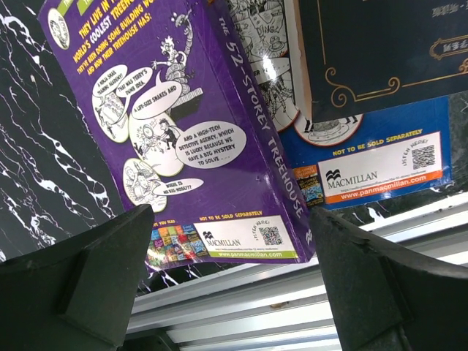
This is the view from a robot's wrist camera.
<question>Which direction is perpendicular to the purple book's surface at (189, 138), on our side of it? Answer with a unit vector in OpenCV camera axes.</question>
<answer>x=-0.53, y=0.43, z=-0.73</answer>
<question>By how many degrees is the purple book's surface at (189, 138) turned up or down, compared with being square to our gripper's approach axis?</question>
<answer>up by 18 degrees</answer>
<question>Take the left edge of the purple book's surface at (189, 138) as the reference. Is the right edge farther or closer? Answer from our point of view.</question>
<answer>closer</answer>
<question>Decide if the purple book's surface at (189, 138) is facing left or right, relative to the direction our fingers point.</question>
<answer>left</answer>
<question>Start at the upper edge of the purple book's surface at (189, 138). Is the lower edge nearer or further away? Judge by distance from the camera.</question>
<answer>further away</answer>
